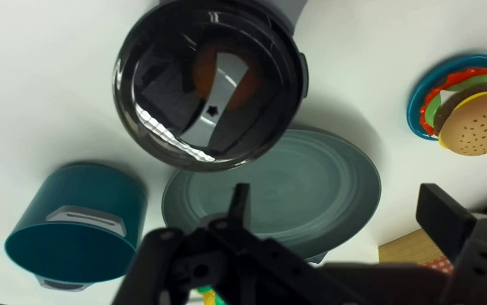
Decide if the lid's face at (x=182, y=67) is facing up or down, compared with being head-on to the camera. down
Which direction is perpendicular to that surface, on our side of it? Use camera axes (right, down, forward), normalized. (0.02, 0.56, -0.83)
